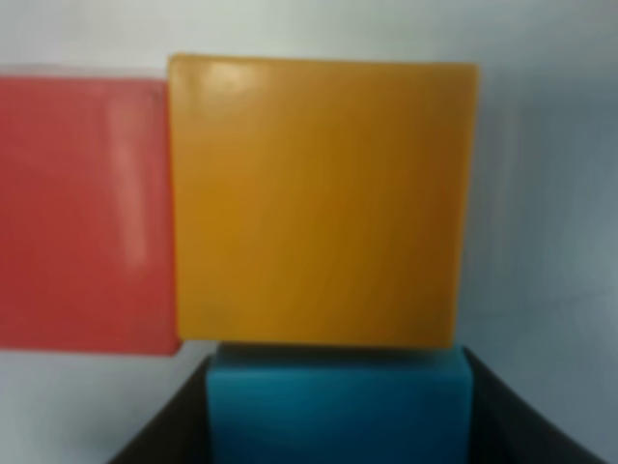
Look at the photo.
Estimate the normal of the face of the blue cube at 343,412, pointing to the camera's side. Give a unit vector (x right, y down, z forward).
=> [-0.01, 0.26, -0.96]
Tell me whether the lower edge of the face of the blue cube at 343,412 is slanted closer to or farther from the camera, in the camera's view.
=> Farther from the camera.
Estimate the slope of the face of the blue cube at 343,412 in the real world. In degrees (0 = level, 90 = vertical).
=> 2 deg.
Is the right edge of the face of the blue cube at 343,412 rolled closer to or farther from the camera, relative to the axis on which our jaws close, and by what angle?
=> 2 deg closer to the camera.
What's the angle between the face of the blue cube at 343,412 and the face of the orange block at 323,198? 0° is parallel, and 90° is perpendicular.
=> 2 deg.
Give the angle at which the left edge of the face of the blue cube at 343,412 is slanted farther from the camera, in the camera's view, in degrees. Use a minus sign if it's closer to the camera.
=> -3
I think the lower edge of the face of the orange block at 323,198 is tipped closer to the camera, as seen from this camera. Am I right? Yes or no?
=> No.
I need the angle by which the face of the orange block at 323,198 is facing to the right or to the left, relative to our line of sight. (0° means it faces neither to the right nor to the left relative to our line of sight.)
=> 0 deg.
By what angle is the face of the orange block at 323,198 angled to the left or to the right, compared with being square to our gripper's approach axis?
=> 3 deg to the left.
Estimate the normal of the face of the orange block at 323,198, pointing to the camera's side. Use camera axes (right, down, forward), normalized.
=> [-0.03, 0.28, -0.96]
